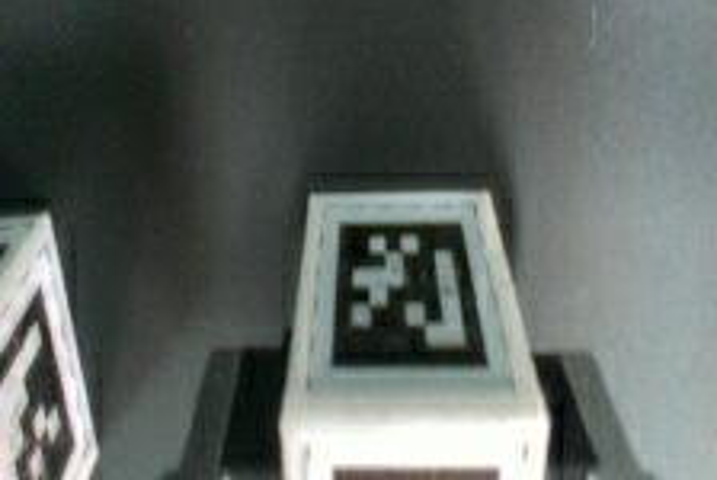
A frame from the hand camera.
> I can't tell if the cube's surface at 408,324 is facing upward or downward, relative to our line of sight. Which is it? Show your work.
Normal (right, down, forward): [0.00, -0.81, -0.59]
Result: Upward
